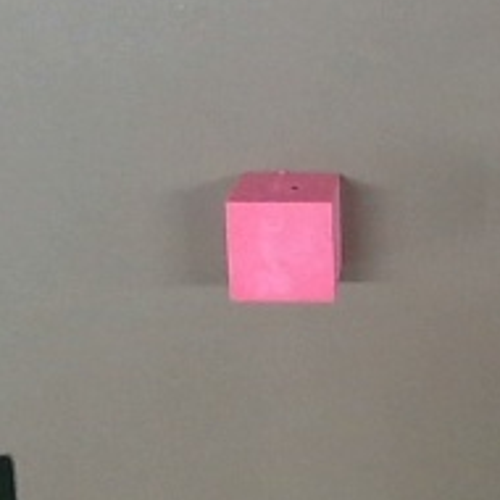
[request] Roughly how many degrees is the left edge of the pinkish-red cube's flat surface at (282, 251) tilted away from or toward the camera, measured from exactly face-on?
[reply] 6 degrees away from the camera
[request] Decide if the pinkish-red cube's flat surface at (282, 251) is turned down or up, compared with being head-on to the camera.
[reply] Down
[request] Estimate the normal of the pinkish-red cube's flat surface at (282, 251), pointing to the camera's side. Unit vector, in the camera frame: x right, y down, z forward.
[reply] (-0.13, 0.36, -0.93)
